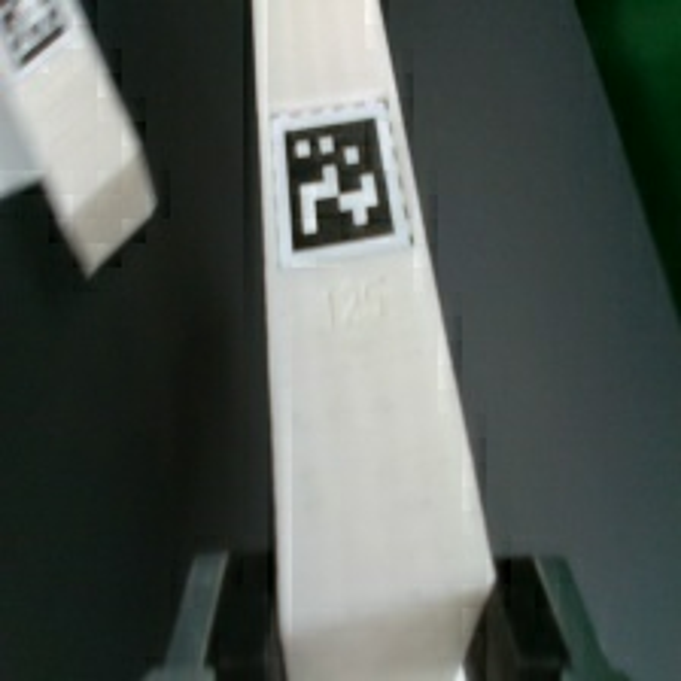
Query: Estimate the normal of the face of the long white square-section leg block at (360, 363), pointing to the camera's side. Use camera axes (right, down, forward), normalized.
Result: (0.01, -0.55, -0.84)
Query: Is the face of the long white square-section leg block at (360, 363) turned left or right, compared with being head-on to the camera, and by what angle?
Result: Right by 3°
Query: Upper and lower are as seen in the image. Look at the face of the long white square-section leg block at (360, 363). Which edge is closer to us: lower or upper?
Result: Lower
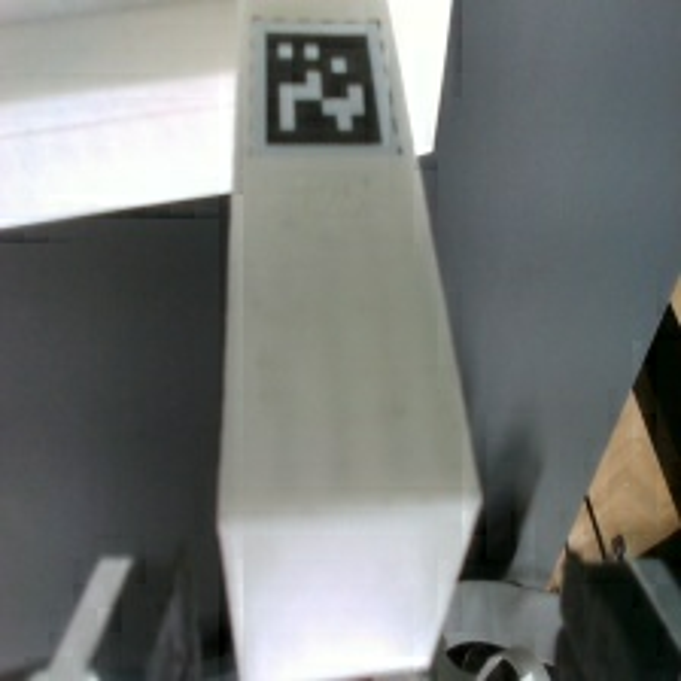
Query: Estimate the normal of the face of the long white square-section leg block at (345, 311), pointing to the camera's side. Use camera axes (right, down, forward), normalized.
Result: (0.06, -0.64, -0.77)
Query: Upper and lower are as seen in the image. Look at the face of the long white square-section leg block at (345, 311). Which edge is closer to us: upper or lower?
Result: Lower
